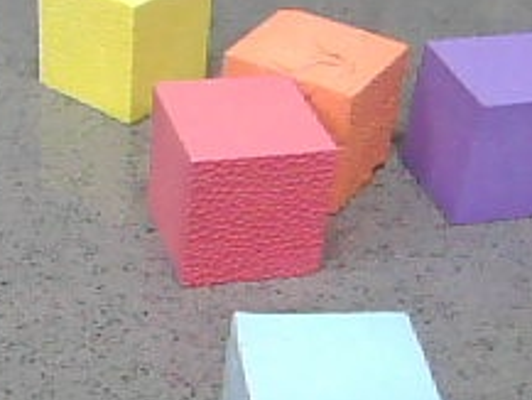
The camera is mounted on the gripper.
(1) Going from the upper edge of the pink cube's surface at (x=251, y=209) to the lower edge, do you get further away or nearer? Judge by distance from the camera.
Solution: further away
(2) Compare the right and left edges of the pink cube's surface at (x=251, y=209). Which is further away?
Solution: right
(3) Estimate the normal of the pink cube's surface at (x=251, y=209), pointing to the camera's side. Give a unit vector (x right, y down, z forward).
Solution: [0.29, 0.55, -0.78]
